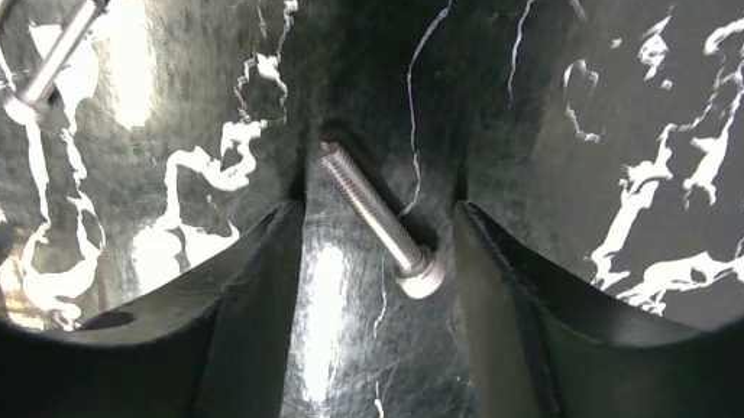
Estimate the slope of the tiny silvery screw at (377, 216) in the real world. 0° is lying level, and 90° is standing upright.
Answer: 6°.
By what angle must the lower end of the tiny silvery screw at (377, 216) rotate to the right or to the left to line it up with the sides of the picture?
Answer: Turn it left by 37°.
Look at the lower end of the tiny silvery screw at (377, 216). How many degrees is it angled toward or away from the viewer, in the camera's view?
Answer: Away by 27°.
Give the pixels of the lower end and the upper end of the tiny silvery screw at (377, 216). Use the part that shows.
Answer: (434, 291) and (322, 143)
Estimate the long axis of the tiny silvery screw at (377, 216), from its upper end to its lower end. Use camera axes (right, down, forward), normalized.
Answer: x=0.55, y=0.72, z=0.42
